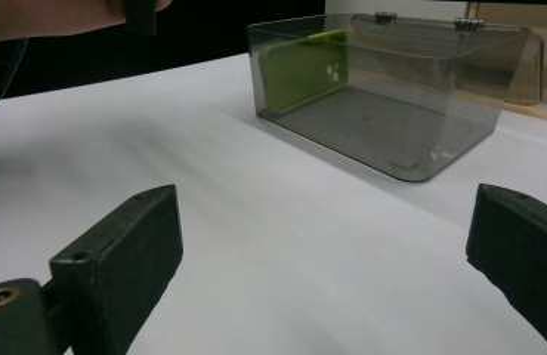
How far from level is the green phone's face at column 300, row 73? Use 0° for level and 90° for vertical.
89 deg
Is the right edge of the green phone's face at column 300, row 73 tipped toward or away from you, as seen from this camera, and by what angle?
50 deg toward me
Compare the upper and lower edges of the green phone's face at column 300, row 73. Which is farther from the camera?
the lower edge
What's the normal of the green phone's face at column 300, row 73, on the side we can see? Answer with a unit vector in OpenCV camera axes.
[-0.79, 0.39, -0.47]
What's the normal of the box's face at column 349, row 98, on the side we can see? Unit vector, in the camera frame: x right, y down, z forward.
[-0.78, 0.39, -0.48]
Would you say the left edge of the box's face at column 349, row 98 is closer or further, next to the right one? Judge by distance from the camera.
further
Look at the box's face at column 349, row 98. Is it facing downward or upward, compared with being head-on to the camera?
downward
